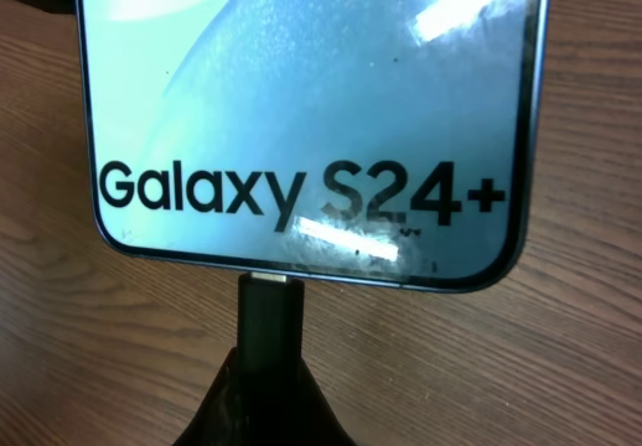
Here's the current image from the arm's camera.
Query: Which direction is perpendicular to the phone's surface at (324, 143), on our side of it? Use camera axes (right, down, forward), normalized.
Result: x=-0.16, y=0.17, z=-0.97
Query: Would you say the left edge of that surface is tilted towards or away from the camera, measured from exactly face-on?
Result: away
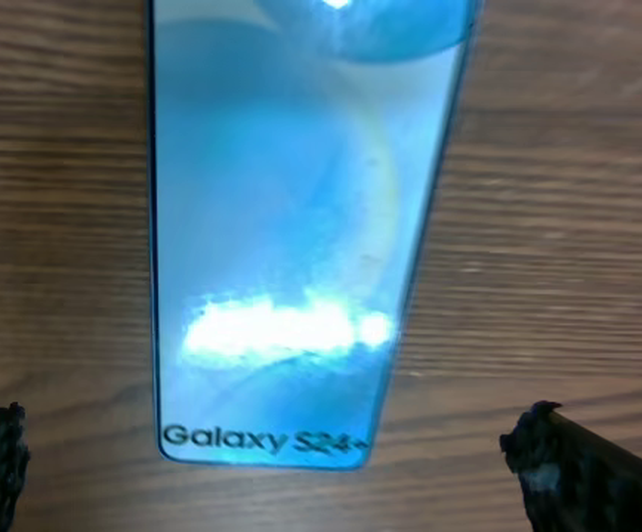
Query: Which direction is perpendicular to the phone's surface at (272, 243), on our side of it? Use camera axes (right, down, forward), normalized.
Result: x=0.11, y=0.43, z=-0.90
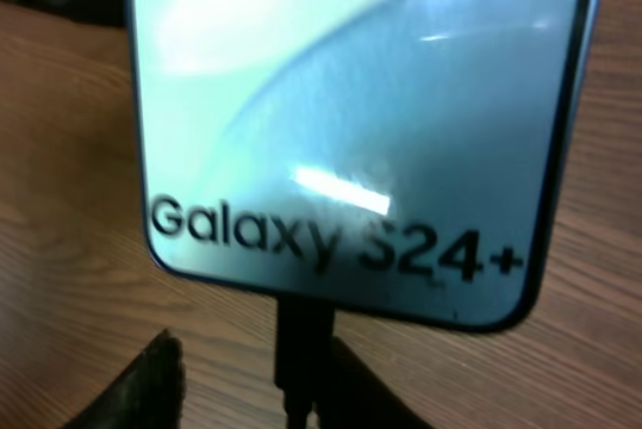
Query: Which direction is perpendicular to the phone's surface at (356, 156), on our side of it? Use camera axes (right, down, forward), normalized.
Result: x=-0.22, y=0.24, z=-0.95
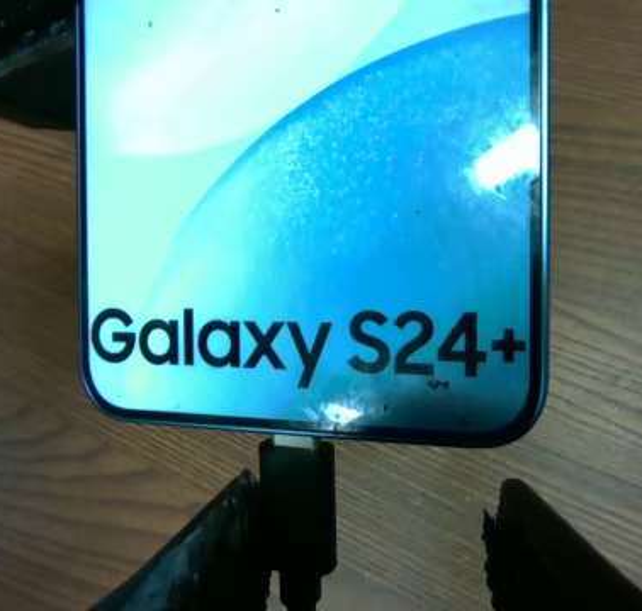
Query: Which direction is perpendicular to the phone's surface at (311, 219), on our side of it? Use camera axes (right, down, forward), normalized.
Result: x=-0.35, y=0.02, z=-0.94
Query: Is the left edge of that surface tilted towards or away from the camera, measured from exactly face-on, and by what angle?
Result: 21 degrees away
